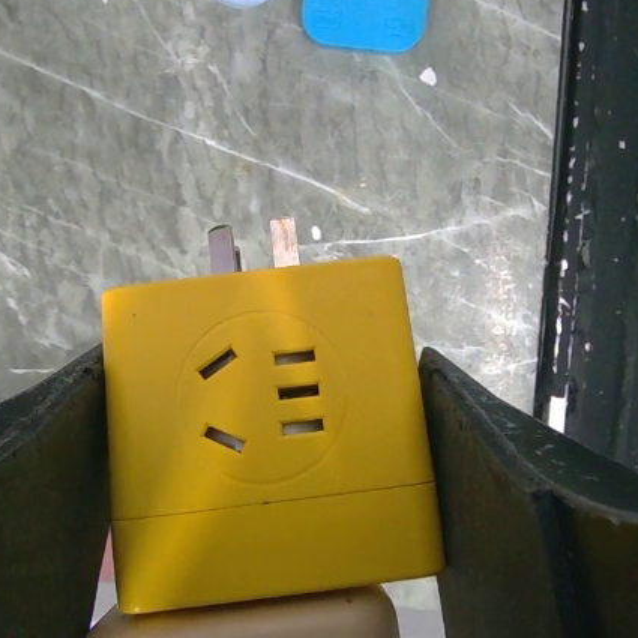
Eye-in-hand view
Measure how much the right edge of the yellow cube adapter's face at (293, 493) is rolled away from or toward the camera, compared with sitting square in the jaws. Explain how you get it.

Normal (right, down, forward): x=0.02, y=-0.20, z=-0.98
Line between the fingertips: x=1.00, y=0.01, z=0.02
Result: 0 degrees

